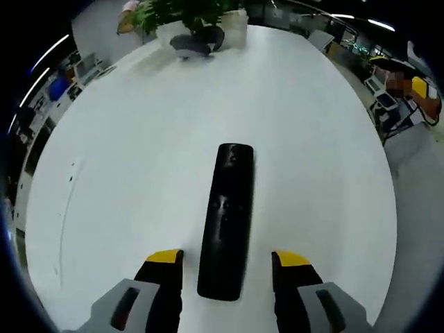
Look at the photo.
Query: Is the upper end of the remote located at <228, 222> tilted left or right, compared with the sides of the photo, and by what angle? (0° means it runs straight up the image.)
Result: right by 7 deg
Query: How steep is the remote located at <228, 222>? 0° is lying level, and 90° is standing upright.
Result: 1 deg
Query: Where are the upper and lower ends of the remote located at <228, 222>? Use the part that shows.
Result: <237, 143> and <219, 300>
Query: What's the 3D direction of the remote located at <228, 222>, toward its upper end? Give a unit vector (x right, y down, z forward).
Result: (0.13, -0.89, 0.43)
